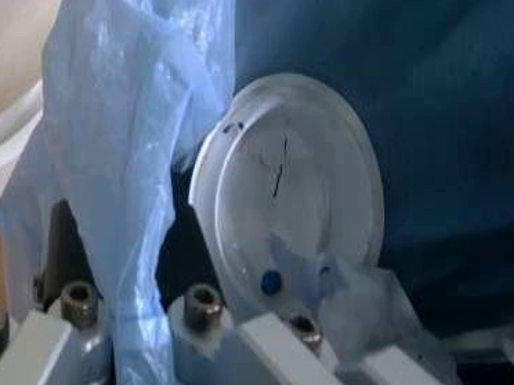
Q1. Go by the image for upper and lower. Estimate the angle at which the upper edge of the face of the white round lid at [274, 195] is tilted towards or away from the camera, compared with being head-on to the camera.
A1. towards by 1 deg

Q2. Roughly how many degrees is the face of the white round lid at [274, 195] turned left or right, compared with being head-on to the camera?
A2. right by 33 deg

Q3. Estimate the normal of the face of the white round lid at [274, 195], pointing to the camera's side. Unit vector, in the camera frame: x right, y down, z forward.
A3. x=0.51, y=0.01, z=-0.86

